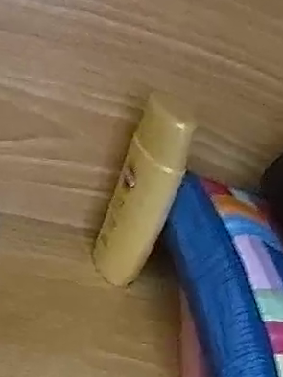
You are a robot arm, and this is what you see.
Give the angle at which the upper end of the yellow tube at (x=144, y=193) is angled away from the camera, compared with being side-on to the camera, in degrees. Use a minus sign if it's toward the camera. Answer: -26
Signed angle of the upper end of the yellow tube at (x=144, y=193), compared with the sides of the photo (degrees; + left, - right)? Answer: -19
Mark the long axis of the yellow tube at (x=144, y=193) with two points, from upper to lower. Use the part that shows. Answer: (x=172, y=101) and (x=108, y=284)
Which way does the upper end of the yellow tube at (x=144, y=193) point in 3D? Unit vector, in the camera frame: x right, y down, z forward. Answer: (0.33, -0.85, -0.42)
